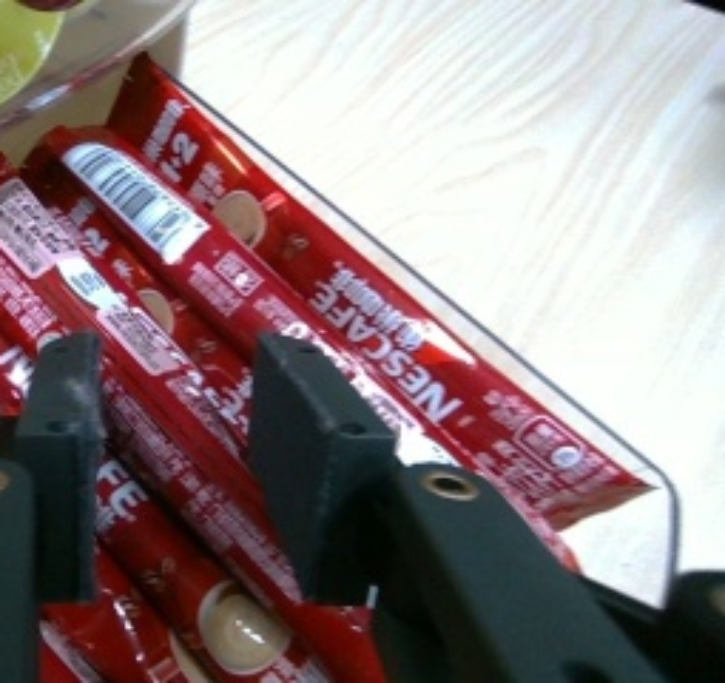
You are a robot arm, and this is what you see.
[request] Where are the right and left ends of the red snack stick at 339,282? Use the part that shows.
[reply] 600,521 and 119,82
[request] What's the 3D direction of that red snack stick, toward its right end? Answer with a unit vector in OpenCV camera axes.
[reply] (0.71, 0.71, 0.03)
